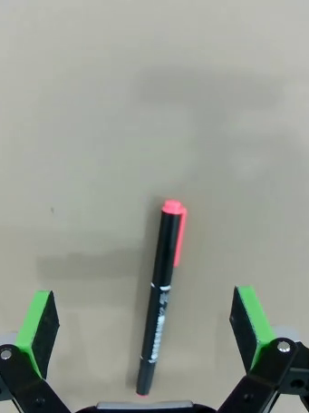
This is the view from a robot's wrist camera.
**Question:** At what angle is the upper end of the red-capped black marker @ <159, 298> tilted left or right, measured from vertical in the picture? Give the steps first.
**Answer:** Ends: upper <175, 200>; lower <141, 395>
Result: Right by 10 deg.

